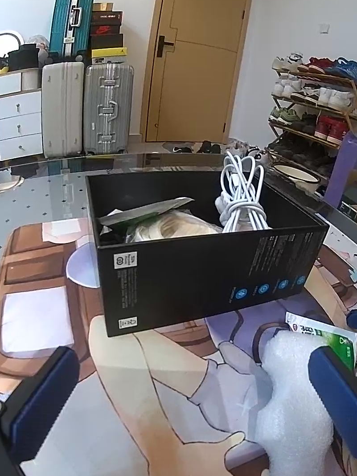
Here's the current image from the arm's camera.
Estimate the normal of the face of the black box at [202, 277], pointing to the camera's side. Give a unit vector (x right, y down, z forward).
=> x=0.35, y=0.53, z=-0.77
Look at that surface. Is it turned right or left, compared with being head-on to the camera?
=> Right.
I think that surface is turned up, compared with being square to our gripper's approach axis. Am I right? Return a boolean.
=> False
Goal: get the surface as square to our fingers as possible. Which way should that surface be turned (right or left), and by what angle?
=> Turn it 25° left.
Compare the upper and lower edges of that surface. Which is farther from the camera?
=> Lower.
